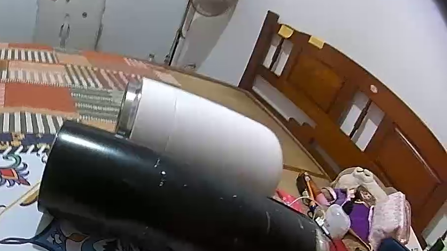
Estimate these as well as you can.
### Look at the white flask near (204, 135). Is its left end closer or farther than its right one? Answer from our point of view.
Closer

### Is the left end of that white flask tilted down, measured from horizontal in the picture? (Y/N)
N

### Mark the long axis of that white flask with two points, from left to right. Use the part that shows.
(122, 101) and (281, 176)

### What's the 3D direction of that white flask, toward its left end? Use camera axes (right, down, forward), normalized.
(-0.87, -0.39, -0.30)

